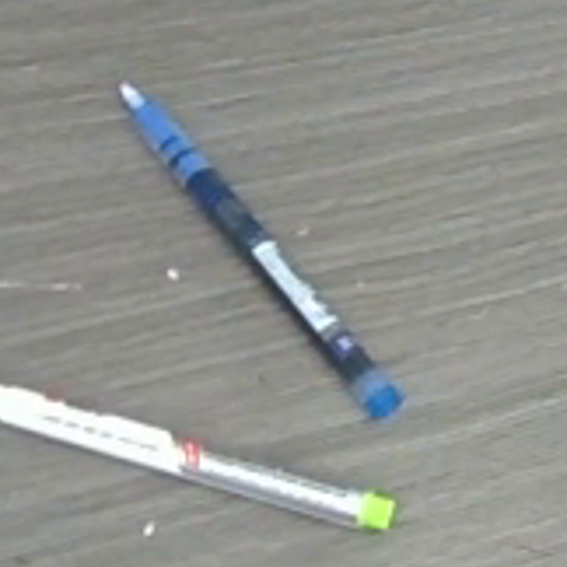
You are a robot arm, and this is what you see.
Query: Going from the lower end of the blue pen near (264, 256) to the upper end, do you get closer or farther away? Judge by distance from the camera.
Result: Farther away.
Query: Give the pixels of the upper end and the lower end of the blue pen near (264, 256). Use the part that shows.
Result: (121, 85) and (394, 411)
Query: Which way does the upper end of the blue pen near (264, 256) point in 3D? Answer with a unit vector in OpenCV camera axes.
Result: x=-0.57, y=-0.72, z=0.41
